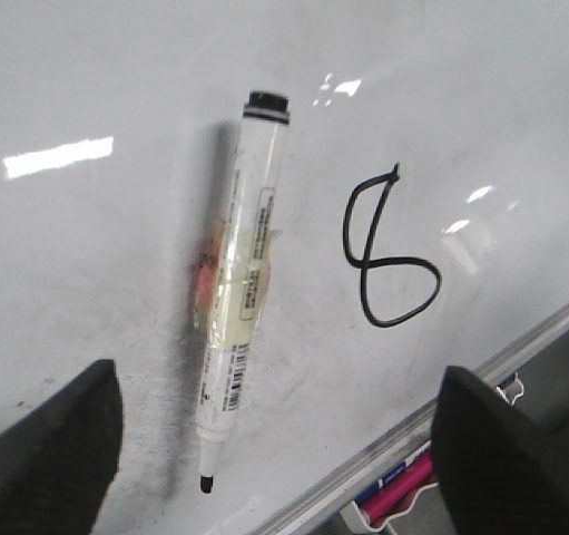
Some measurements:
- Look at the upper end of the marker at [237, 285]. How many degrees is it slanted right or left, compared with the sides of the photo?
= 9° right
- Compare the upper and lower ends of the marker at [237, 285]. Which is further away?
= lower
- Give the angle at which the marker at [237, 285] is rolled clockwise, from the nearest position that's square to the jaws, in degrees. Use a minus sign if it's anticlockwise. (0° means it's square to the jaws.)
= 7
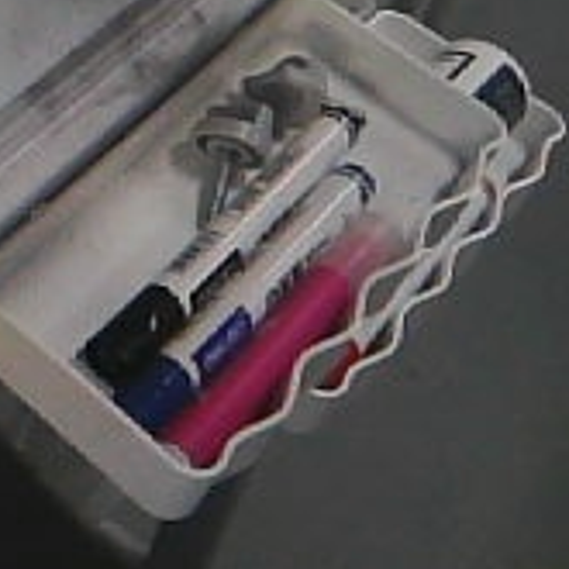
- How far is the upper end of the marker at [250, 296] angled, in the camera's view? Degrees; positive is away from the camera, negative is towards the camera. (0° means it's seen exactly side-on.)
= 41
